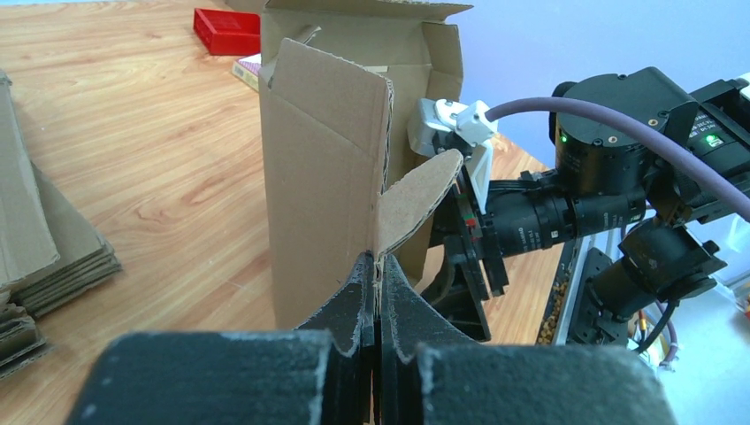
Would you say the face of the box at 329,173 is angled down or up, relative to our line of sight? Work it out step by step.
Normal (right, down, forward): [-0.78, 0.23, -0.58]
Result: down
